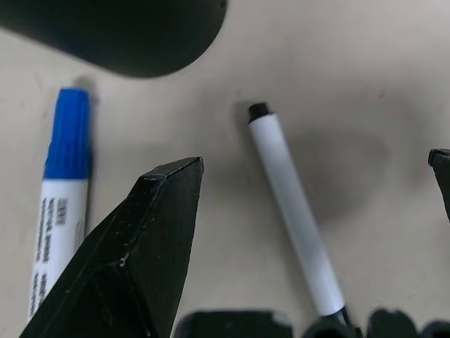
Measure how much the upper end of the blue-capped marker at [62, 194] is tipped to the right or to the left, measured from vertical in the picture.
9 degrees to the right.
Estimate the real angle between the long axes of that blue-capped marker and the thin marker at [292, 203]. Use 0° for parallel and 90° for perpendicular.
23 degrees.
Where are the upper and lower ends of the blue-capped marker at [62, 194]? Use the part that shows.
[78, 88] and [43, 316]
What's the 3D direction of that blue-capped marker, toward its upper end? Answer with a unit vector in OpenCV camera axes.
[0.08, -1.00, 0.03]
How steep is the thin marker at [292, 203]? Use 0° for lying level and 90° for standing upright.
0 degrees.
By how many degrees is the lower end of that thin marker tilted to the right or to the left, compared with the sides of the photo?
20 degrees to the right.
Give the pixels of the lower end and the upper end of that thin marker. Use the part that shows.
[332, 314] and [257, 104]
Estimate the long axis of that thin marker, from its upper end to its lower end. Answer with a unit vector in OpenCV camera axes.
[0.32, 0.94, -0.10]
